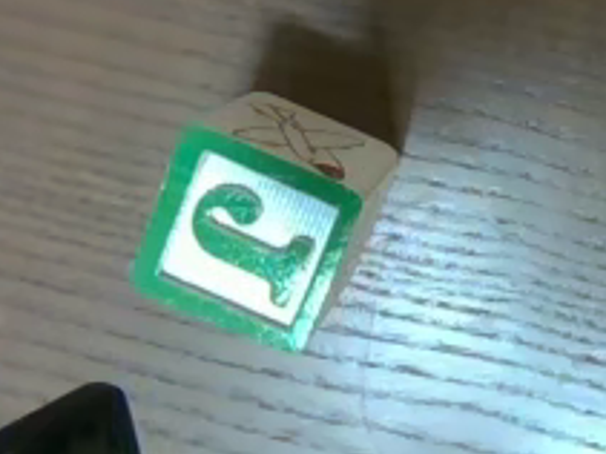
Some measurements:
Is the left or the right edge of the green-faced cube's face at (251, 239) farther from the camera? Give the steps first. Normal (right, down, forward): [-0.27, 0.29, -0.92]
Result: left
